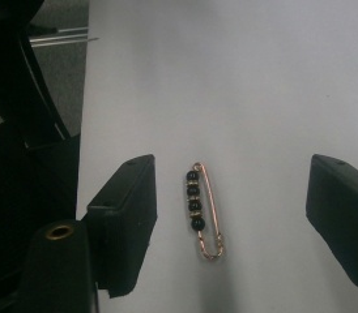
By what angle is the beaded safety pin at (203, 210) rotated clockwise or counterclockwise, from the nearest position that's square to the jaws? Counterclockwise by 15°
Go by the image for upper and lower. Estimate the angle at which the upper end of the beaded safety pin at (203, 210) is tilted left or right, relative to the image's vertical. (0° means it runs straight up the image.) Left by 11°
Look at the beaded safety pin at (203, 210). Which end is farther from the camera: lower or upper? The upper end
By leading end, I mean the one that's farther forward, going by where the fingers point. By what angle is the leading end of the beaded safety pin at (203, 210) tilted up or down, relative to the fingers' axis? Up by 48°
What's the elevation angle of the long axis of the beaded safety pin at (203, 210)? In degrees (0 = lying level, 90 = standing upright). 2°
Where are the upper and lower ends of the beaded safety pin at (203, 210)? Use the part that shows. (194, 163) and (213, 259)
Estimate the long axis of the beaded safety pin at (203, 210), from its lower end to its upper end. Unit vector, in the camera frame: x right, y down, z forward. (-0.16, -0.89, 0.42)
